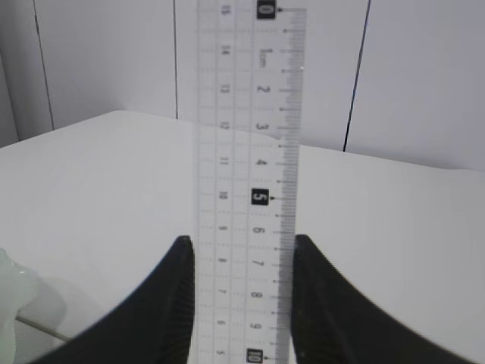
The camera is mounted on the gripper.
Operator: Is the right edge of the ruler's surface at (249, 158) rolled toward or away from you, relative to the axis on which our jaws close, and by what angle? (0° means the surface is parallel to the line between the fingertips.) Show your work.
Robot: Normal (right, down, forward): x=-0.17, y=0.20, z=-0.97
Line between the fingertips: x=1.00, y=-0.01, z=0.02
Result: Toward by 11°.
